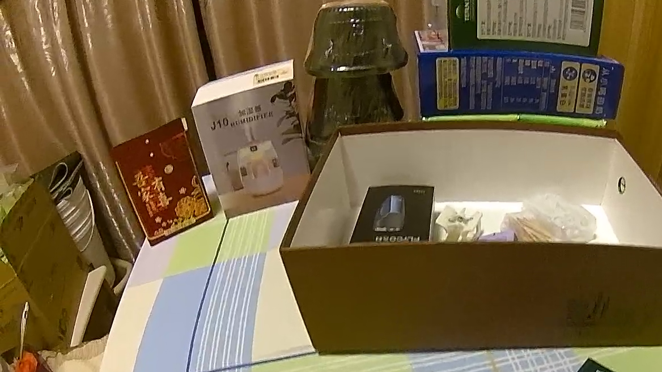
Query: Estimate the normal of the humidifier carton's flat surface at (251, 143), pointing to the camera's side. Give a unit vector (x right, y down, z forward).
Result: [0.10, 0.45, -0.89]
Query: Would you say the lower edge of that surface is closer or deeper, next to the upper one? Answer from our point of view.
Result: Deeper.
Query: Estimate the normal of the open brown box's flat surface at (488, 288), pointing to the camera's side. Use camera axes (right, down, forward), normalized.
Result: [-0.18, 0.50, -0.85]
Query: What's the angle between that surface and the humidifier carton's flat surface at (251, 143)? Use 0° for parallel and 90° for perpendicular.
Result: 16 degrees.
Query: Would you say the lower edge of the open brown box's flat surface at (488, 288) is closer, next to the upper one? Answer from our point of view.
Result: No.
